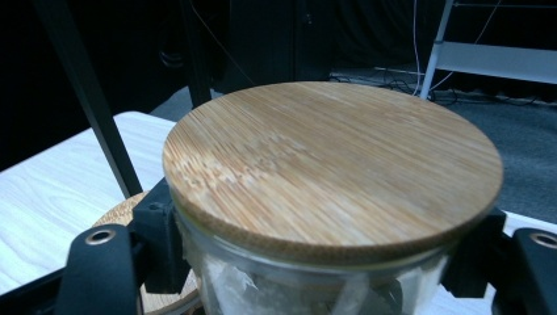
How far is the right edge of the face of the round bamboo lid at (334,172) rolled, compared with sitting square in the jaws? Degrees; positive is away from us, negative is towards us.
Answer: -1
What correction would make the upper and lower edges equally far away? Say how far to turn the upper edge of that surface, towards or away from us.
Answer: Turn it 52 degrees towards us.
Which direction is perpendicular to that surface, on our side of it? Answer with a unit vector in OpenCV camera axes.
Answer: x=0.00, y=-0.81, z=-0.58
